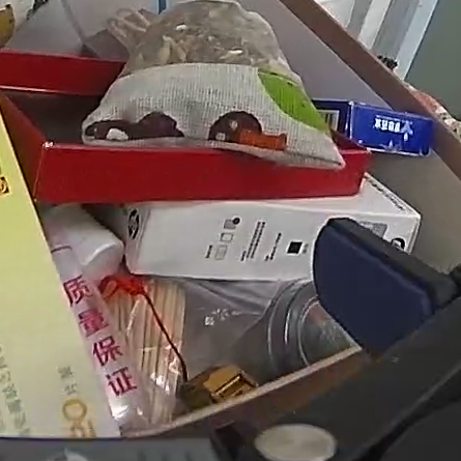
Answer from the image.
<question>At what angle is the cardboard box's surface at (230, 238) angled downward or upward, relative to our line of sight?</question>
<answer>down by 30°</answer>
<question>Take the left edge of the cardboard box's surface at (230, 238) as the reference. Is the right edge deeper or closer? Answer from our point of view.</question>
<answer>deeper</answer>
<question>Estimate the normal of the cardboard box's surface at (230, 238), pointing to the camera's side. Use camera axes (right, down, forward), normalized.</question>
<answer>(0.39, 0.45, -0.80)</answer>
